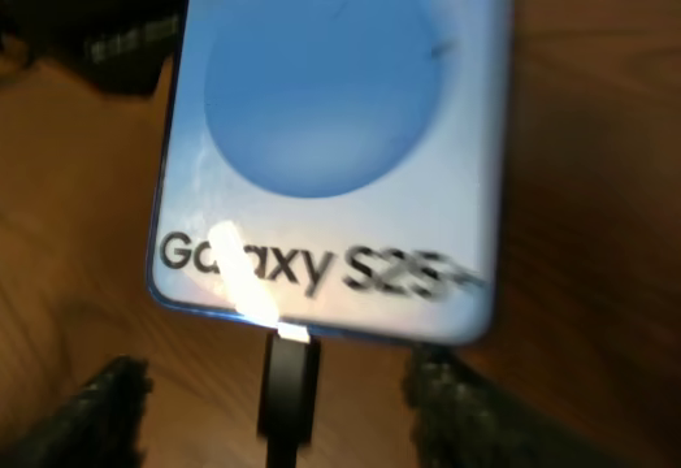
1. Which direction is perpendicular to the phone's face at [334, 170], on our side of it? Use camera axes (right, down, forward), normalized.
(-0.12, -0.15, -0.98)
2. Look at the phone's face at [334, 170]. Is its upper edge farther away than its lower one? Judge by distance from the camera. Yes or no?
Yes.
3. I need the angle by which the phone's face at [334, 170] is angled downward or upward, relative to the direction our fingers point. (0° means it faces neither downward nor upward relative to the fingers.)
34° upward.
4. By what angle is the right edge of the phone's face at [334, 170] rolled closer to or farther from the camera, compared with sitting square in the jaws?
17° closer to the camera.
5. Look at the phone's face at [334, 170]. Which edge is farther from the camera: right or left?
The left edge.
